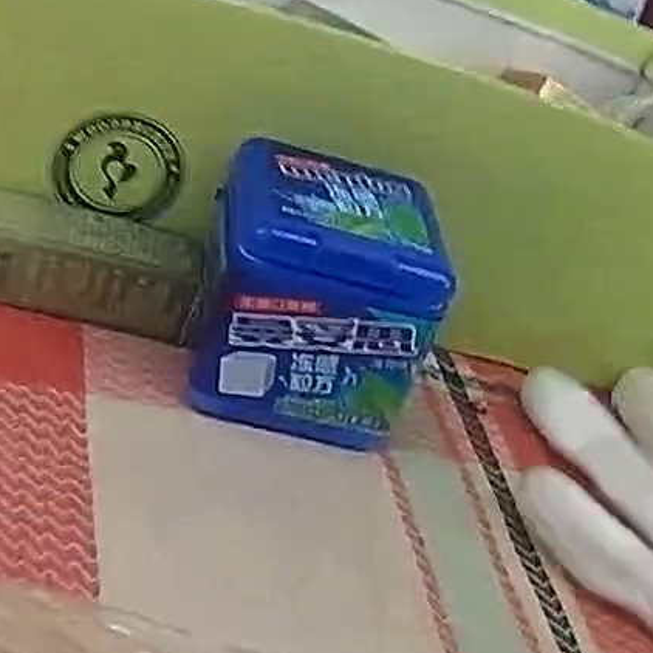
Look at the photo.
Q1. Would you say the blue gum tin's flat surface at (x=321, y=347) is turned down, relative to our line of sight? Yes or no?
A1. Yes

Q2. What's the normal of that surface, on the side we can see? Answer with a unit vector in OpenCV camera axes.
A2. [0.08, 0.54, -0.84]

